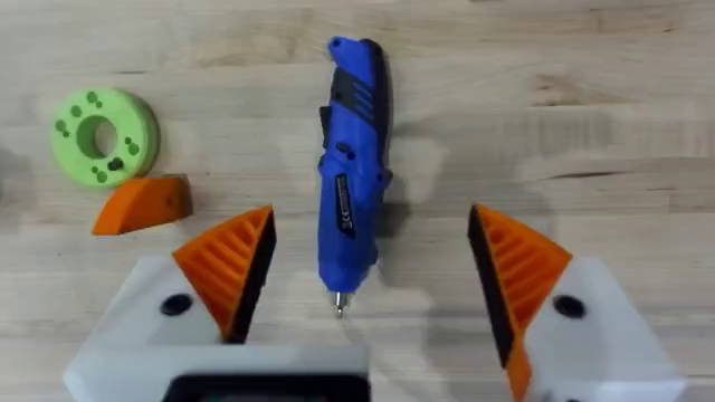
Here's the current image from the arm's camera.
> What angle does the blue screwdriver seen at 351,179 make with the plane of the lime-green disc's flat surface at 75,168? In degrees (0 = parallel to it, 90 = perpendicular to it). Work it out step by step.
Ends: upper 362,38; lower 341,316
Axis, lower to upper (right, down, forward): [0.08, -1.00, -0.03]
Other normal: [-0.08, 0.08, -0.99]
Result: 3°.
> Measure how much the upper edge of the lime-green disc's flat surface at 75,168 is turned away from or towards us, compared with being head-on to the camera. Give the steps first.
Normal (right, down, forward): [-0.08, 0.08, -0.99]
Result: 1° towards.
